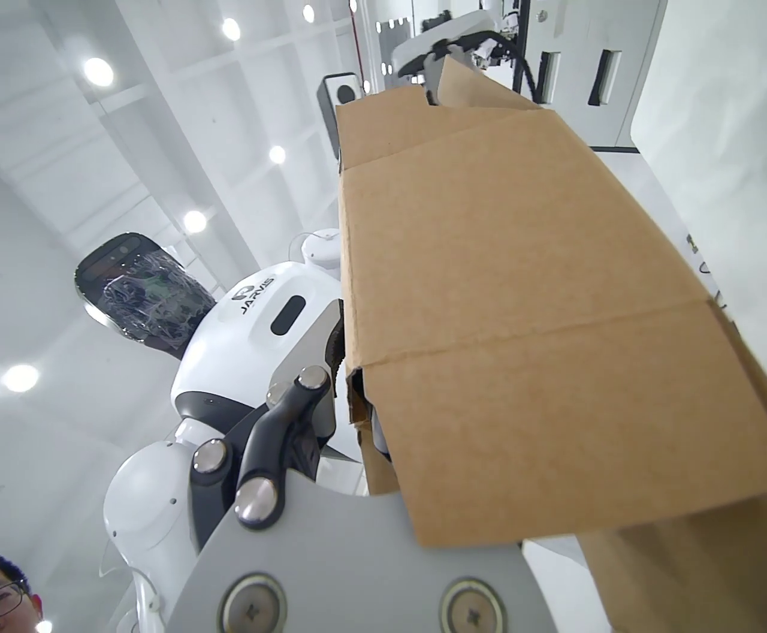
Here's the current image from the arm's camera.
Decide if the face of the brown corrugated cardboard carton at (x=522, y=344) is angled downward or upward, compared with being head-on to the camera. up
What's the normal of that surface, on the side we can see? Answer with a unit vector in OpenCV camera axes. [-0.22, -0.41, -0.88]
